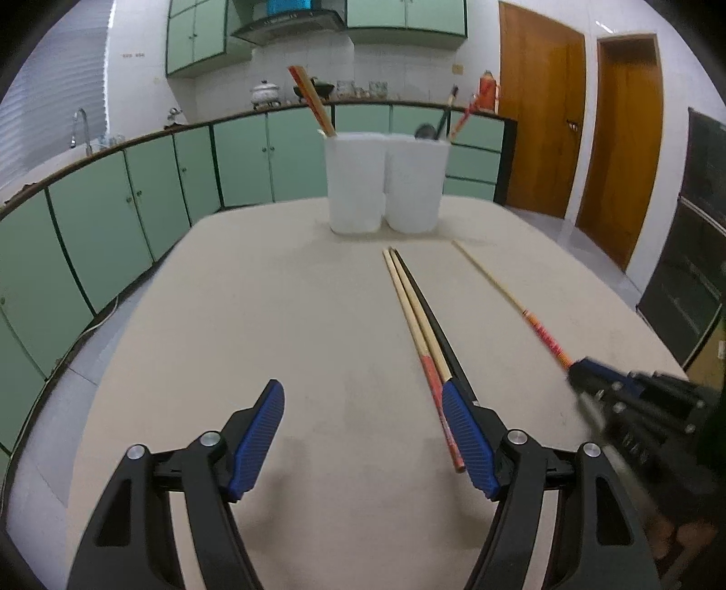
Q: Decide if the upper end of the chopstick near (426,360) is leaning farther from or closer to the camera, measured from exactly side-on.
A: farther from the camera
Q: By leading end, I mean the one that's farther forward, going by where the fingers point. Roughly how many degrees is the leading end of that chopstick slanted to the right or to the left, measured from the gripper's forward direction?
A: 6° to the left
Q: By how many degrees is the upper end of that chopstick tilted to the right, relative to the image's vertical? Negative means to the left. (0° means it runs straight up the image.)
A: -18
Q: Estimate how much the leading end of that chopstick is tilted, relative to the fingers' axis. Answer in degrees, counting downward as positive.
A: -24
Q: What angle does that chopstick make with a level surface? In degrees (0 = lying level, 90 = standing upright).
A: 0°
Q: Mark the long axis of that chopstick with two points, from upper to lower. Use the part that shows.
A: (386,249) and (459,472)
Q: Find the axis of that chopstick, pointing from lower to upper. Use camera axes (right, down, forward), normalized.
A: (-0.10, -0.59, 0.80)
